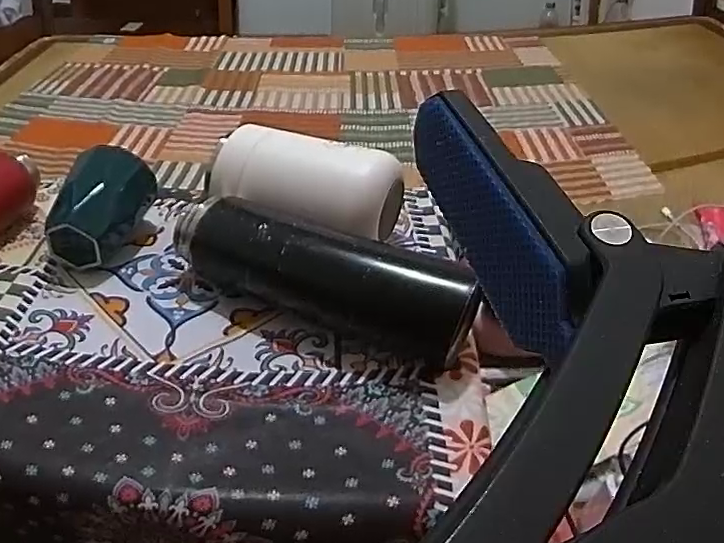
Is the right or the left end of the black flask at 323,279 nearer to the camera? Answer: right
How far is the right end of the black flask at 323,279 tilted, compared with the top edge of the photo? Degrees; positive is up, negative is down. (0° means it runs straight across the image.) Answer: -20
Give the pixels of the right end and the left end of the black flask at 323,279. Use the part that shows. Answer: 472,326 and 177,220
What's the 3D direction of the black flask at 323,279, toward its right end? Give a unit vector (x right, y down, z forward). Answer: (0.90, 0.34, -0.27)
